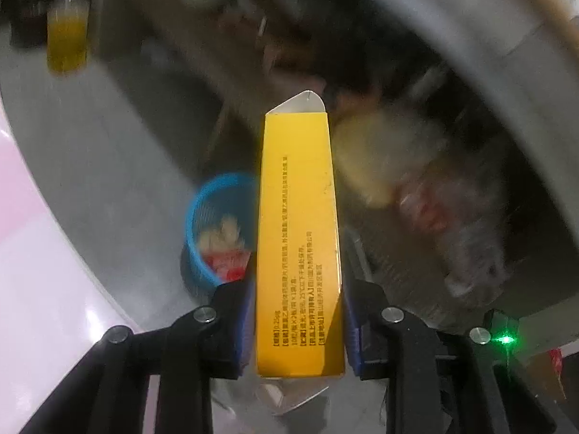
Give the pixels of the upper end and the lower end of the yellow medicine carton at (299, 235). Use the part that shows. (297, 91) and (301, 377)
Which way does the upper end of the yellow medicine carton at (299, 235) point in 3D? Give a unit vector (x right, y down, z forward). [0.00, -0.89, 0.46]
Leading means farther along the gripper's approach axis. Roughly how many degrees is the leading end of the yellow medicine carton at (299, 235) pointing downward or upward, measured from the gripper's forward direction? up by 42°
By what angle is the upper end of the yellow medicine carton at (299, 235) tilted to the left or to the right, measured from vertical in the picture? left by 1°
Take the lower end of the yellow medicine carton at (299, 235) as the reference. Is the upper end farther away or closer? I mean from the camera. farther away
